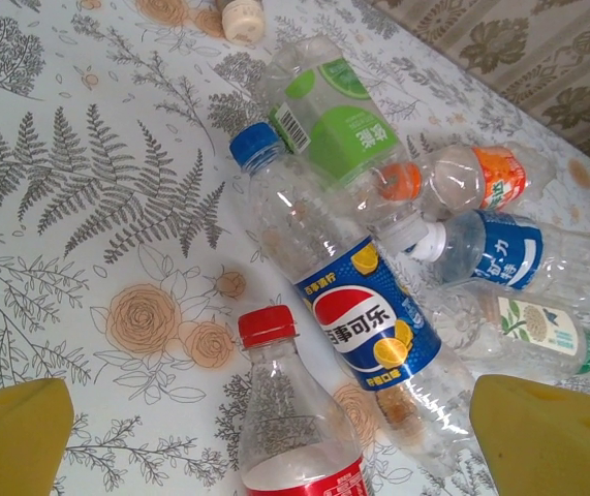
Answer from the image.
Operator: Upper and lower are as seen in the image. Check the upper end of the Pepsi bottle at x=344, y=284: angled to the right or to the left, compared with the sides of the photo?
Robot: to the left
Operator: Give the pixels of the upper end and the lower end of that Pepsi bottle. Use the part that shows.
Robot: x=238, y=134 and x=469, y=463
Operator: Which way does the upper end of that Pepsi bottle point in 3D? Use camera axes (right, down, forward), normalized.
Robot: (-0.57, -0.82, 0.06)
